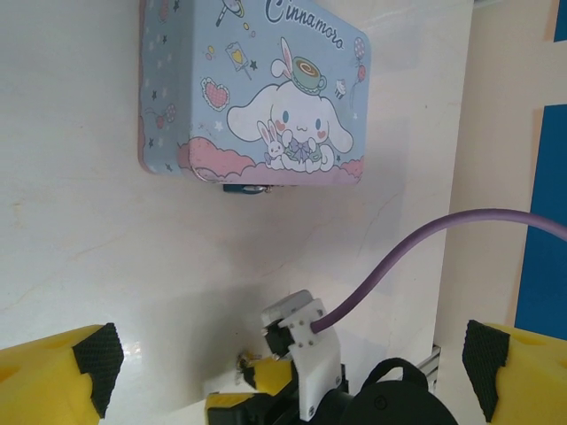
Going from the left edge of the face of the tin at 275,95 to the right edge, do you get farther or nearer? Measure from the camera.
Farther.
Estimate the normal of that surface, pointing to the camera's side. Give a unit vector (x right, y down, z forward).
[0.70, 0.12, -0.70]
